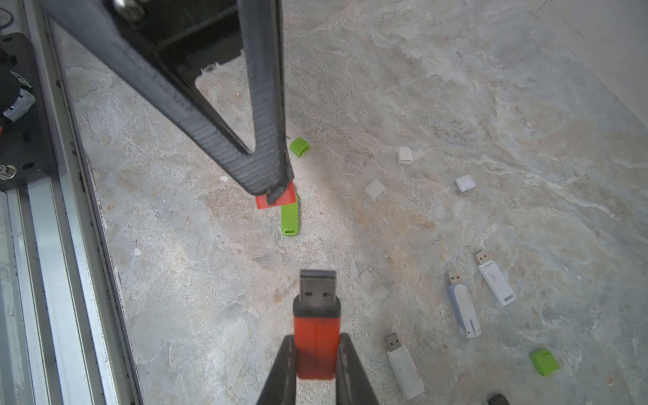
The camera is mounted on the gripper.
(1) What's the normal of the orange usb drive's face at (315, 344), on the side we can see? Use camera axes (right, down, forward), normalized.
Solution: (0.03, 0.16, -0.99)
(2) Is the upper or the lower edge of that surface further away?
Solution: Lower.
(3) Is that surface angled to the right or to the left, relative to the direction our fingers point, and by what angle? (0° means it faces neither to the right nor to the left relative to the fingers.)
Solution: 0°.
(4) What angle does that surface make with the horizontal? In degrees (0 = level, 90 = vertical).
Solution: 31°.
